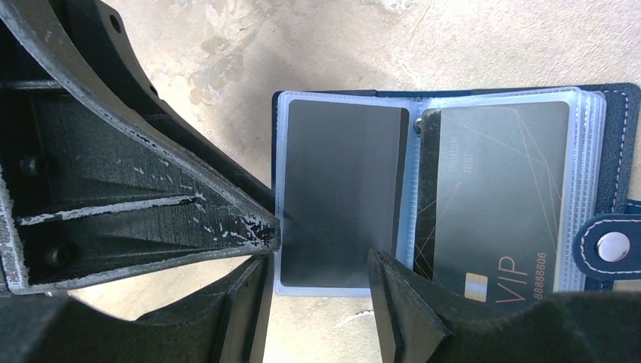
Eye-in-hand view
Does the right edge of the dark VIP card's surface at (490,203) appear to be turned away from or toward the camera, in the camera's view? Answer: toward
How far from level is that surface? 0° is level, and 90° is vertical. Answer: 4 degrees
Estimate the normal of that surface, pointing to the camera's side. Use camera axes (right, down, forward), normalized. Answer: [-0.58, 0.03, -0.81]
